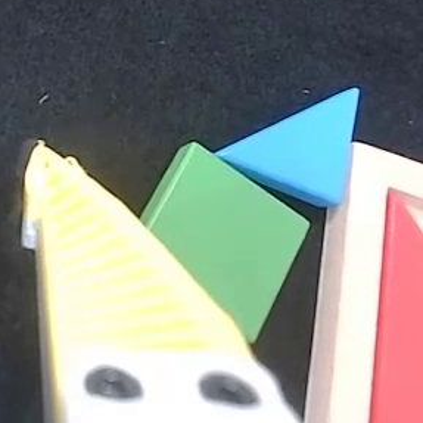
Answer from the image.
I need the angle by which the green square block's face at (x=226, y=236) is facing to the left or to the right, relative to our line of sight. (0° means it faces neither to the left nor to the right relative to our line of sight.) 29° right
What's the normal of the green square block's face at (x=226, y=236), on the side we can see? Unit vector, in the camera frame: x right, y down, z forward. x=0.47, y=-0.10, z=-0.88
